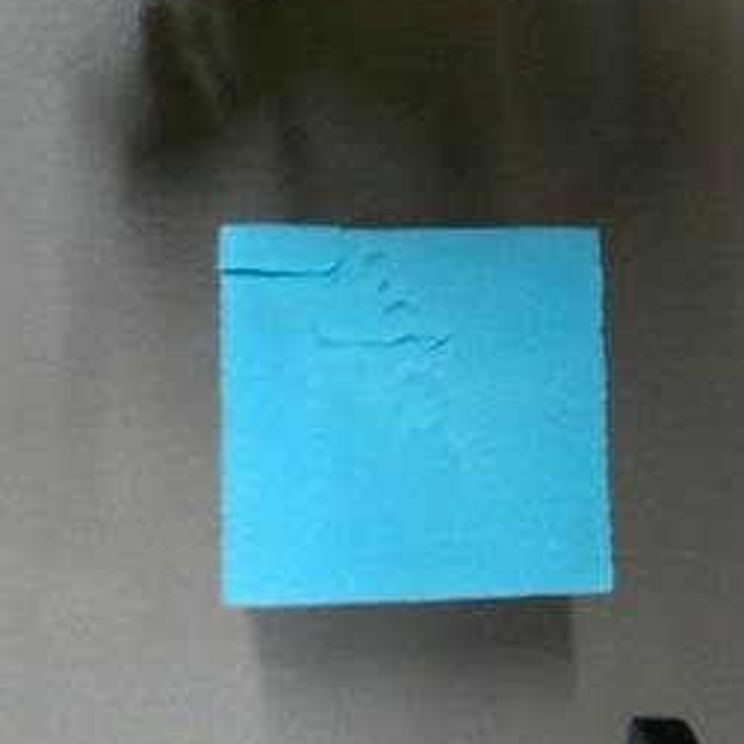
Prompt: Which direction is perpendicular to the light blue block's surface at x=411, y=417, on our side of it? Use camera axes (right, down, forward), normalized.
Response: (0.09, -0.07, -0.99)

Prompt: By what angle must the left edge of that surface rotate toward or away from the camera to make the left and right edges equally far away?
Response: turn it away from the camera by 7 deg

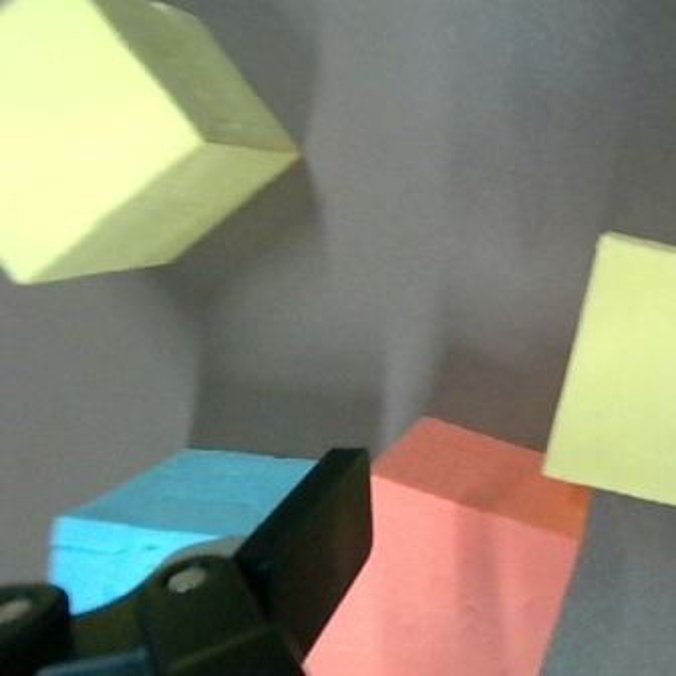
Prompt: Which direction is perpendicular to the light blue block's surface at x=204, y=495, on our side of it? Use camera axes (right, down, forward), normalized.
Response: (0.05, -0.98, -0.19)

